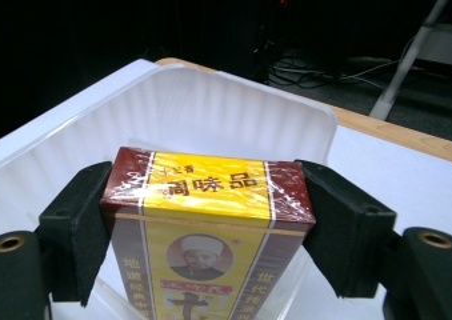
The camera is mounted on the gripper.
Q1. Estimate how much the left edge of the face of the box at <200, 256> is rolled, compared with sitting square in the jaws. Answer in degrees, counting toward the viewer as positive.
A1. -6

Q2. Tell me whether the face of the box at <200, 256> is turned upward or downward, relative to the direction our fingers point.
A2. Down

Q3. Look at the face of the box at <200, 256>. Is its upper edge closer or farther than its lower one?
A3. Closer

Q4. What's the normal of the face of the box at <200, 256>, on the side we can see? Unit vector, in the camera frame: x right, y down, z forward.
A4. x=0.02, y=0.67, z=-0.74

